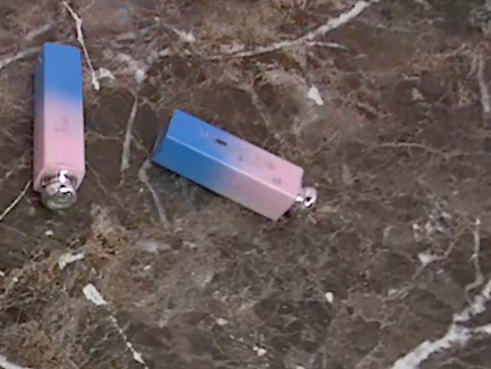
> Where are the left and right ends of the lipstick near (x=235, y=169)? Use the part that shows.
(x=160, y=133) and (x=313, y=207)
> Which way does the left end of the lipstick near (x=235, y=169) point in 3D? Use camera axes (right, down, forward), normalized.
[-0.87, -0.43, -0.22]
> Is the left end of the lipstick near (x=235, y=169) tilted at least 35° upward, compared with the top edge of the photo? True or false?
False
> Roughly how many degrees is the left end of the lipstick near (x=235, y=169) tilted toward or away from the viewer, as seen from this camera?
Toward the viewer by 12°
